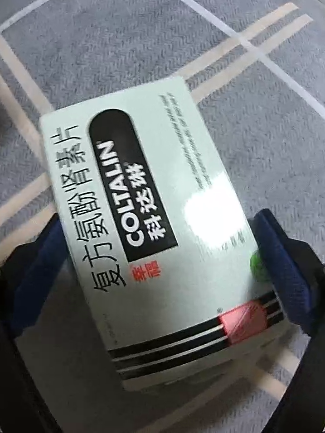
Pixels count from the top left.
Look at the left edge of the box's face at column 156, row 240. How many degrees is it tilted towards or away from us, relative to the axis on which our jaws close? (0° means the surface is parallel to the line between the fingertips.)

2 degrees towards us.

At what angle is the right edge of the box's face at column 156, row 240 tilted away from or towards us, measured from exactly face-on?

0 degrees.

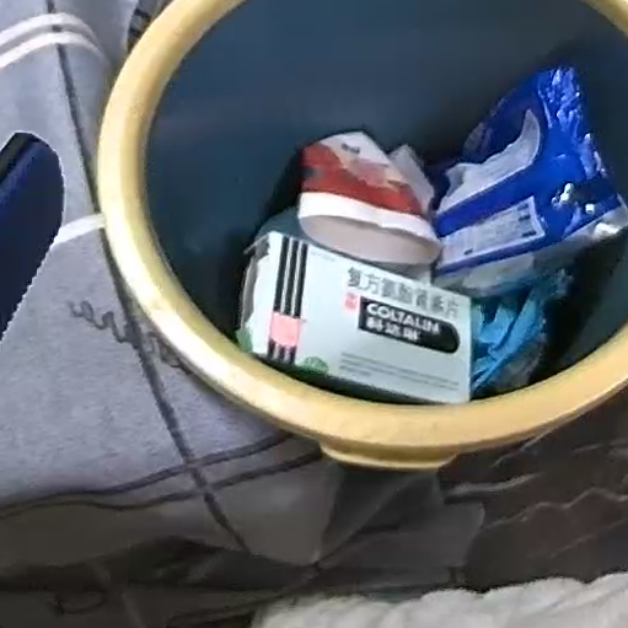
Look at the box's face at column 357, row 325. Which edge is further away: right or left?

The right edge.

